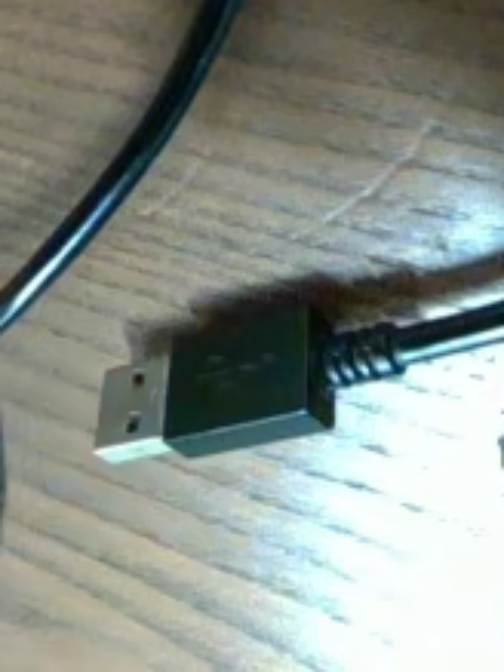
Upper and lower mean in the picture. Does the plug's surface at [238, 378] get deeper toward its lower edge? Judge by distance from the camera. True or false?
False.
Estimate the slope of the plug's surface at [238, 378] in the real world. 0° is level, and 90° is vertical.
49 degrees.
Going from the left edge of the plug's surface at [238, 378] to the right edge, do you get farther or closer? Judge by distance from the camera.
Closer.
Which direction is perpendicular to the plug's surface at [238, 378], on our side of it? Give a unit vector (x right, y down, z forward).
(-0.50, -0.40, -0.77)
